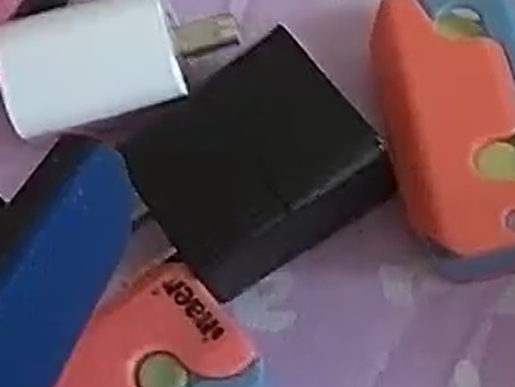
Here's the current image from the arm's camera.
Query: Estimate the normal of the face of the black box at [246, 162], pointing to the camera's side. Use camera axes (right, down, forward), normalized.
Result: x=-0.22, y=-0.30, z=-0.93
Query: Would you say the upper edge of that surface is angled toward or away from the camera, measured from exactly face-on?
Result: away
